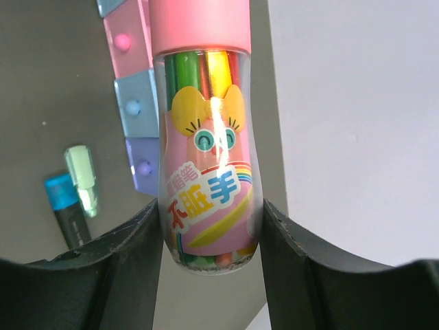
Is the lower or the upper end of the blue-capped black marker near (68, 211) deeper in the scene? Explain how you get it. Ends: upper (55, 176); lower (80, 246)
Axis, lower to upper (right, down, forward): [-0.16, -0.95, -0.27]
Result: The lower end
